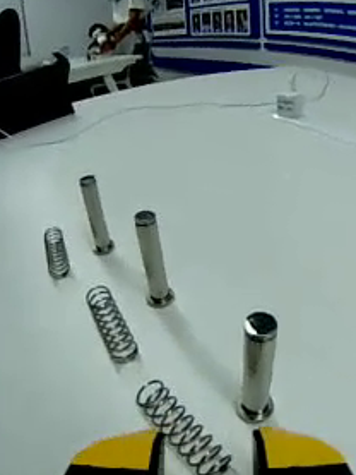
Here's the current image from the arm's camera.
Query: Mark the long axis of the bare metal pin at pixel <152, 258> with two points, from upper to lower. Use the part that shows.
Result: <142, 211> and <163, 306>
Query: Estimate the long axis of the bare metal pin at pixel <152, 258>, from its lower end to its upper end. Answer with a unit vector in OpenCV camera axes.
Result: (-0.13, -0.83, -0.54)
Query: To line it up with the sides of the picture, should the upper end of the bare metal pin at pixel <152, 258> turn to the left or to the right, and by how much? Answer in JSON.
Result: {"turn": "right", "degrees": 12}
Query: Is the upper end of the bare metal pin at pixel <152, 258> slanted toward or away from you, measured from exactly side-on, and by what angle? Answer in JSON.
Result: {"direction": "toward", "degrees": 36}
